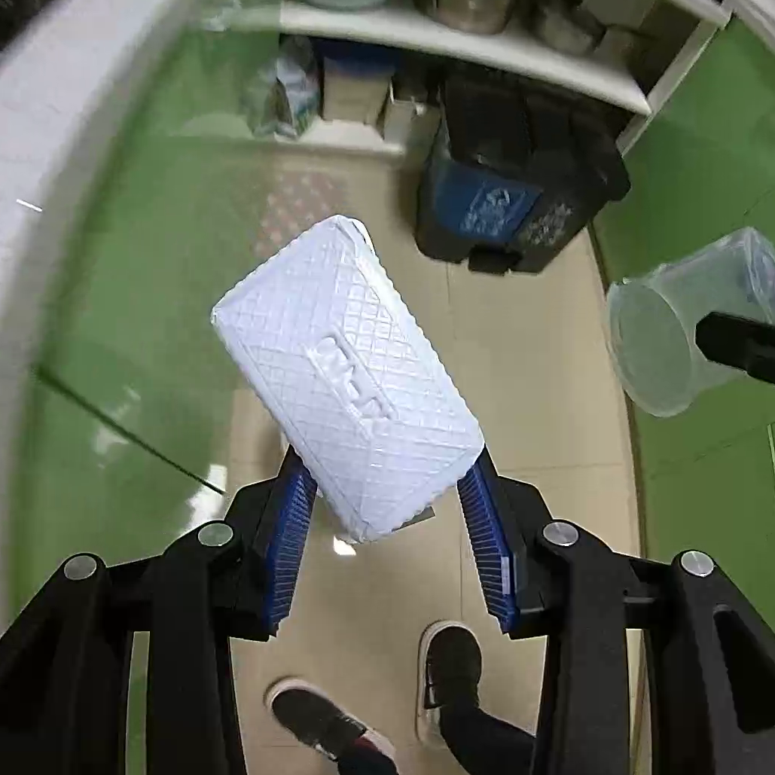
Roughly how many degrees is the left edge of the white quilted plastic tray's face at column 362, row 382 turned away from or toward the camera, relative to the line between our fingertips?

toward by 2 degrees

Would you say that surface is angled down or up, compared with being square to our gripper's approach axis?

up

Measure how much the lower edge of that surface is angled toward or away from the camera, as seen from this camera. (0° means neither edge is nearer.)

away by 2 degrees

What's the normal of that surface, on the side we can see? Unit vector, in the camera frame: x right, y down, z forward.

(0.06, 0.04, -1.00)

